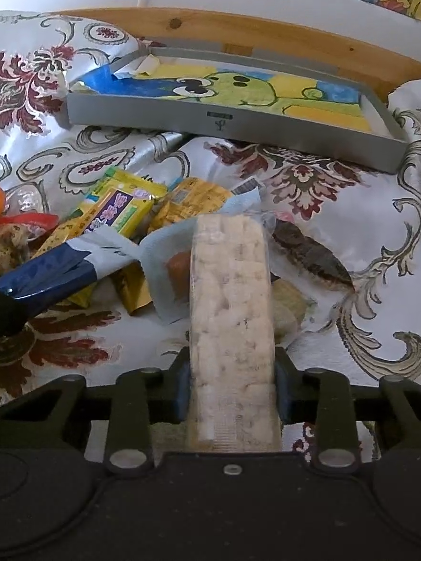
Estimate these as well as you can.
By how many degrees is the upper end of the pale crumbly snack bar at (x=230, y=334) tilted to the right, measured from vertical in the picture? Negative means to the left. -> -3
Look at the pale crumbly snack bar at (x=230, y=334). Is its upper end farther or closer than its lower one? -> Farther
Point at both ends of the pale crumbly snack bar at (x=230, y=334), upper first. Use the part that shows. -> (x=224, y=214) and (x=236, y=453)
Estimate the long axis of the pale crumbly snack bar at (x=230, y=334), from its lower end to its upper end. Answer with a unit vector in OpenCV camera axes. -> (-0.01, -0.85, 0.53)
